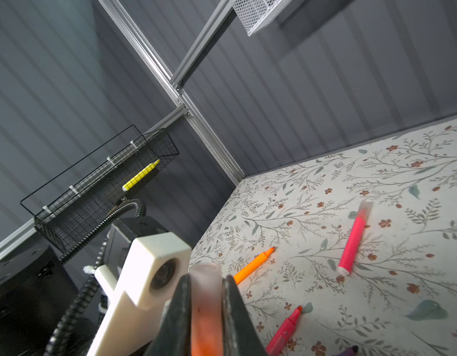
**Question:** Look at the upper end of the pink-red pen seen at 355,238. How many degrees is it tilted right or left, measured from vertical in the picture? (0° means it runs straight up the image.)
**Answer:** 19° right

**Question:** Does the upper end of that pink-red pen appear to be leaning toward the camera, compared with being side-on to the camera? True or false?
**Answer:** false

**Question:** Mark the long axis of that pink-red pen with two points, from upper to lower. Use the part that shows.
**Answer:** 367,200 and 342,275

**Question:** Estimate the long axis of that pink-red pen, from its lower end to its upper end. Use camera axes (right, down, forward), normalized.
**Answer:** (0.57, -0.65, 0.51)

